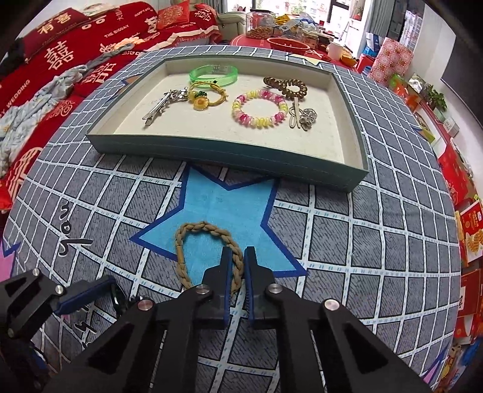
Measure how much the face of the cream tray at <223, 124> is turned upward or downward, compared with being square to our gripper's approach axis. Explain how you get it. Normal (right, down, forward): [0.02, -0.48, -0.88]
Fingers: [-0.03, -0.20, 0.98]
Result: Upward by 40°
